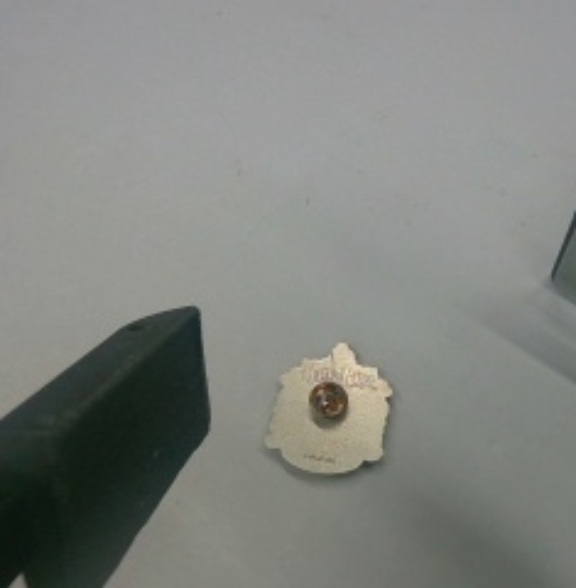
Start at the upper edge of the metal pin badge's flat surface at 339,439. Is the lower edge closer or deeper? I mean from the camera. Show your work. Normal (right, down, forward): (-0.20, -0.53, -0.83)
Result: closer
